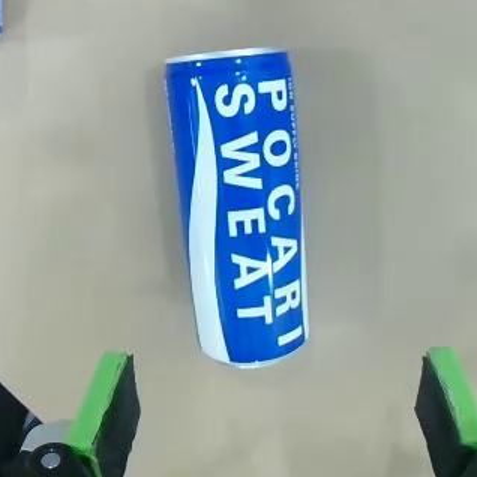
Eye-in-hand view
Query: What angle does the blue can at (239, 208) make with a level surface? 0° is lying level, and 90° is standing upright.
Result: 0 deg
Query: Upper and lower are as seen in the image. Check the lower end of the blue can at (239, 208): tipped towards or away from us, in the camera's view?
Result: Away from us
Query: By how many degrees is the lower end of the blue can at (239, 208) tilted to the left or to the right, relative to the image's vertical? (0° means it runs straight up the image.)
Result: To the right by 7 deg
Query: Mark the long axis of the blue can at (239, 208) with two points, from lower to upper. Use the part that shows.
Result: (257, 365) and (220, 52)
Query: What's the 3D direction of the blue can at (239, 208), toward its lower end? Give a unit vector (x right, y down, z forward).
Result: (0.11, 0.94, 0.32)
